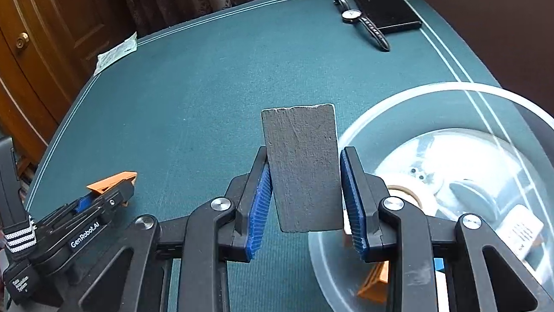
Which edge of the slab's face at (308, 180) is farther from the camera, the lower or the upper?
the lower edge
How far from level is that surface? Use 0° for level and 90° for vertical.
53°
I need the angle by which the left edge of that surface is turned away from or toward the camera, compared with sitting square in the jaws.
2° away from the camera
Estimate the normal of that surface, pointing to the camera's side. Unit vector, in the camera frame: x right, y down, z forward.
(-0.16, 0.33, -0.93)
